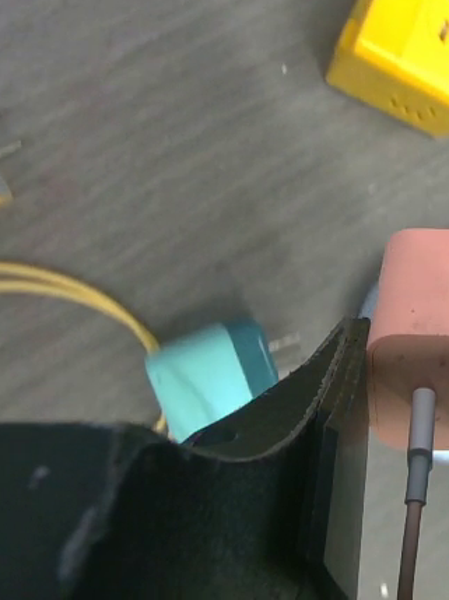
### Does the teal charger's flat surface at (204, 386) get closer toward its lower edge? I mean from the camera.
No.

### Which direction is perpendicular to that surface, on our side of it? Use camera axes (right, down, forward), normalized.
x=0.02, y=0.14, z=-0.99

